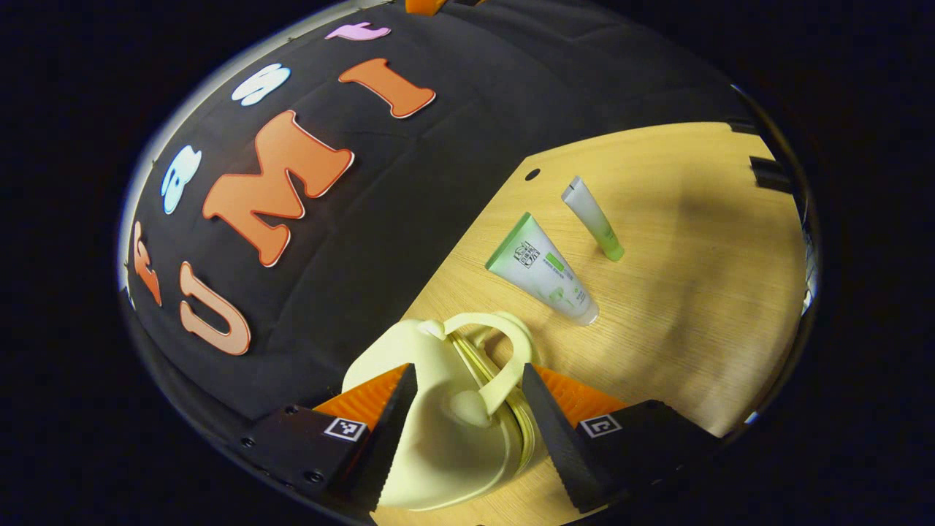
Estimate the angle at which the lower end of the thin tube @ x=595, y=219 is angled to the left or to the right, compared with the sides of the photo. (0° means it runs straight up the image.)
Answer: right by 35°
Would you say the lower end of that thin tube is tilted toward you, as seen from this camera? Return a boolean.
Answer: false
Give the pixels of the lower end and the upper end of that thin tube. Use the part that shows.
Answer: x=620, y=259 and x=566, y=182
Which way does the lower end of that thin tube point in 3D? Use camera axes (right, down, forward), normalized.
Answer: x=0.73, y=0.44, z=0.52
